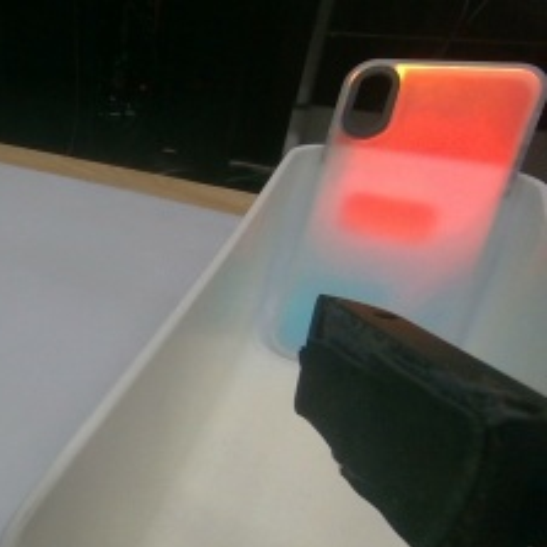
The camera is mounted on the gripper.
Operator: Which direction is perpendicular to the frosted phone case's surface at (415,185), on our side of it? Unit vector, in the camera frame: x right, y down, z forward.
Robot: x=-0.06, y=0.24, z=-0.97
